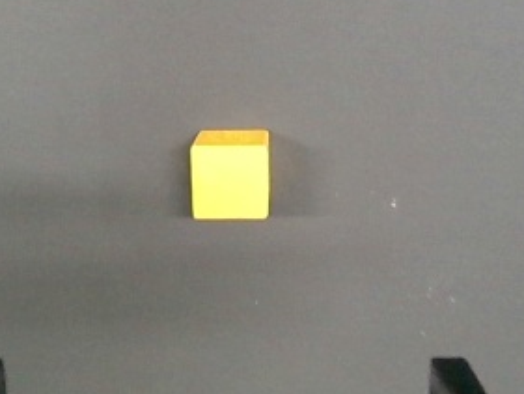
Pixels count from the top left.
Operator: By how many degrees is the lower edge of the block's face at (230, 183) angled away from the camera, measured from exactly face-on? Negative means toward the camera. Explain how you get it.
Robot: Normal (right, down, forward): x=0.03, y=0.26, z=-0.96
Result: 14
